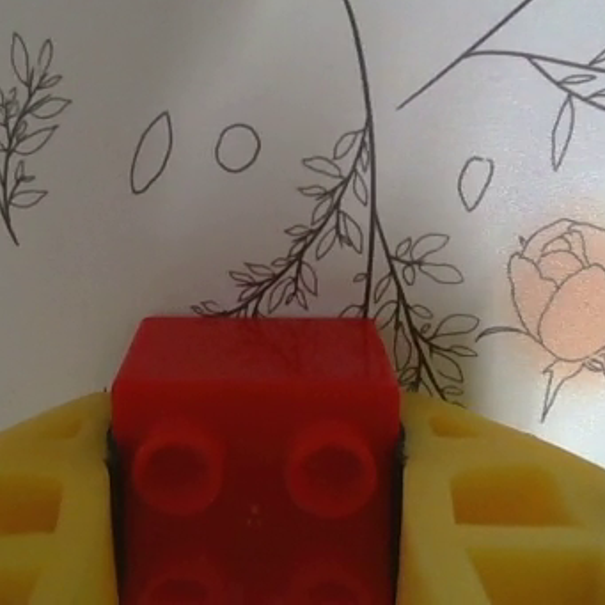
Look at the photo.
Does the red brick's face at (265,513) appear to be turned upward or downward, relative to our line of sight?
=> Down.
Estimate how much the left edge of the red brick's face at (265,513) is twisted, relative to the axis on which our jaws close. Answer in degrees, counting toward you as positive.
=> -3
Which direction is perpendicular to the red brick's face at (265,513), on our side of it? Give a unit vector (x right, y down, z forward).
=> [0.03, 0.26, -0.97]
